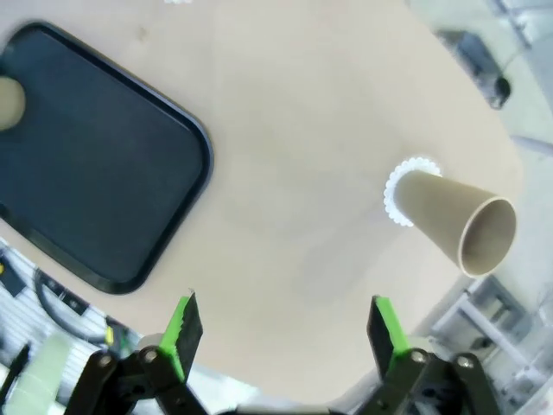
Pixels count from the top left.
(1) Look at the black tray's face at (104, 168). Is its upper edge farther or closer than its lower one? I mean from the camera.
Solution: closer
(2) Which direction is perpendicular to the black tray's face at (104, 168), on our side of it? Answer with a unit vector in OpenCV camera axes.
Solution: (0.13, 0.34, -0.93)
